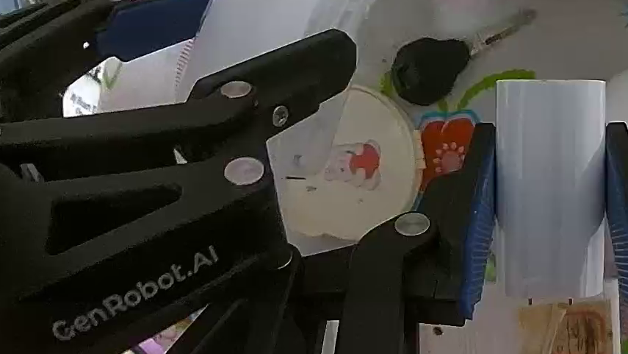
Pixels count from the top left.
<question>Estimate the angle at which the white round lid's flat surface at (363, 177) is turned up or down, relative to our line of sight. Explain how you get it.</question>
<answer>Normal (right, down, forward): x=-0.56, y=-0.02, z=-0.83
Result: 1 degree up</answer>
